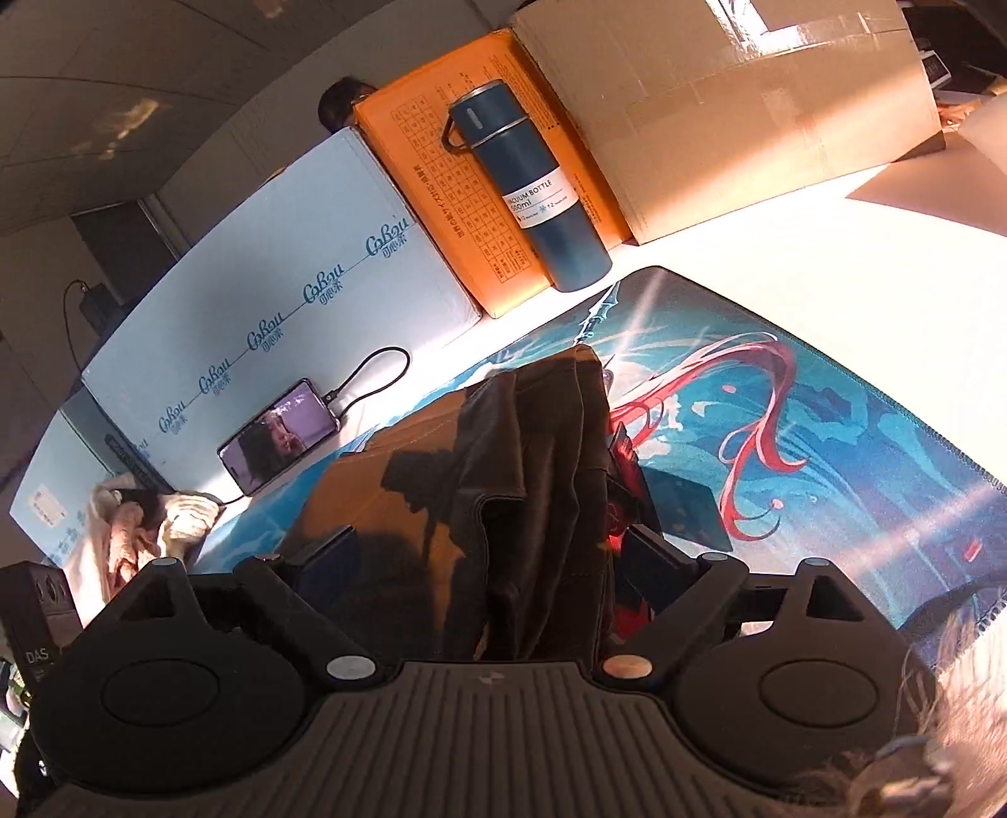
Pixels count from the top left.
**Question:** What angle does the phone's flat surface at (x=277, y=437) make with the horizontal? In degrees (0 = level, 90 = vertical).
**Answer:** 72°

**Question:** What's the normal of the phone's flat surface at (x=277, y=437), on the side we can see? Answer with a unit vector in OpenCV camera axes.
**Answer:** (0.06, 0.13, -0.99)

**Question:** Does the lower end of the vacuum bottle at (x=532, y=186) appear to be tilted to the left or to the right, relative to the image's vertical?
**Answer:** right

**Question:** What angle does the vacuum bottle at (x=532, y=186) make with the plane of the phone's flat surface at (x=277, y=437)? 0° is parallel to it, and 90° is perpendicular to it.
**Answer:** 17°

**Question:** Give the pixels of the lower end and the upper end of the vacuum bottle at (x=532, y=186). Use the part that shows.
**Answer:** (x=592, y=283) and (x=468, y=92)

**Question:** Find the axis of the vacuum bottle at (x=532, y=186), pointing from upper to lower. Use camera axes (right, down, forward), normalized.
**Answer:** (0.53, 0.73, 0.43)

